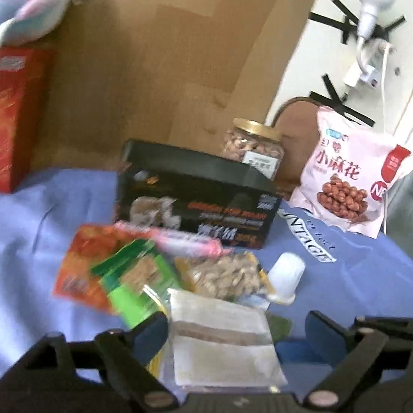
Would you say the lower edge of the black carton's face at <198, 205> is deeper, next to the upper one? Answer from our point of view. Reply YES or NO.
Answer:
YES
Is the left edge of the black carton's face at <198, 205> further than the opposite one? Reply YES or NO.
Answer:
NO
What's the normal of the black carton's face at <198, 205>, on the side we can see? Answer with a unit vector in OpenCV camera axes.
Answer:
(0.23, 0.42, -0.88)
